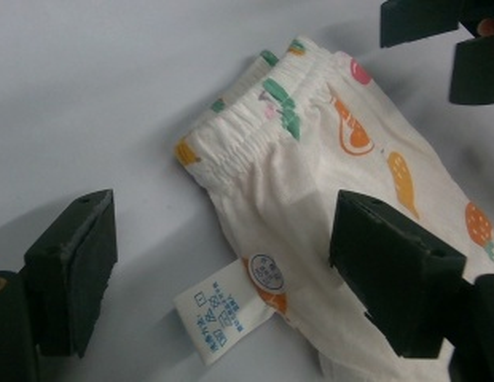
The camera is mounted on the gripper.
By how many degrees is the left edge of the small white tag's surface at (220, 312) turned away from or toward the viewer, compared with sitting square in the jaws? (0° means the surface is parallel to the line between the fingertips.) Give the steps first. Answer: Normal (right, down, forward): [0.51, -0.39, -0.77]
Line between the fingertips: [0.99, 0.01, 0.15]
Result: 23° toward
